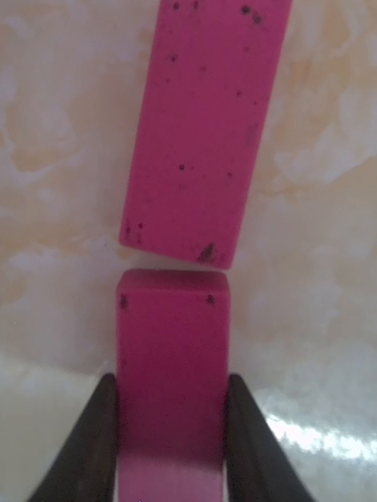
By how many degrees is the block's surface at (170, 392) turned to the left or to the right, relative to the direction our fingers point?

Left by 3 degrees.

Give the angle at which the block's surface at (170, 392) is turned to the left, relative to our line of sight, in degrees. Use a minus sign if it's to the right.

3

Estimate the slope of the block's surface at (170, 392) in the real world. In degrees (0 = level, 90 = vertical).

3 degrees.

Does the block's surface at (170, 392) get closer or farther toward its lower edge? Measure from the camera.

Farther.

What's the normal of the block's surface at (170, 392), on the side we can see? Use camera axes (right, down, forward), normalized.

(0.00, 0.23, -0.97)

